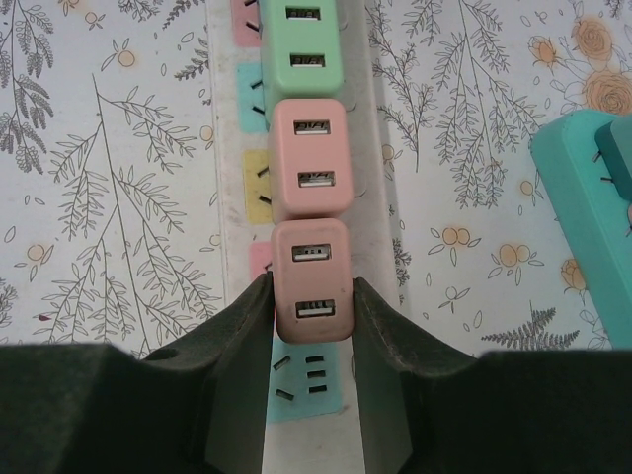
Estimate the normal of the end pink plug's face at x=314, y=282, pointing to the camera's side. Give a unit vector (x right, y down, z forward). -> (0.13, -0.09, -0.99)
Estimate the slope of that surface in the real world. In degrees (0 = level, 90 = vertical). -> 2 degrees.
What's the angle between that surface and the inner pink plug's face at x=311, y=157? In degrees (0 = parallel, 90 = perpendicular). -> 1 degree.
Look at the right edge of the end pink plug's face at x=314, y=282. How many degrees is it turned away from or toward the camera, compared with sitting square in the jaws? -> Away by 8 degrees.
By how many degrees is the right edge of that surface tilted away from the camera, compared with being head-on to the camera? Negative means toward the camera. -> 7
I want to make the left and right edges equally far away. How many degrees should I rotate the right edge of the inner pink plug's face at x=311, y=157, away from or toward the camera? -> Turn it toward the camera by 8 degrees.
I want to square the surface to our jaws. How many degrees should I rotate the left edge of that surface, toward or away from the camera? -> Turn it away from the camera by 9 degrees.
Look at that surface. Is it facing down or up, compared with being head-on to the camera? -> Up.
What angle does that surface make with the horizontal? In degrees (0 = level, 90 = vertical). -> 2 degrees.
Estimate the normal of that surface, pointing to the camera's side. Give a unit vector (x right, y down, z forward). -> (0.15, -0.09, -0.99)
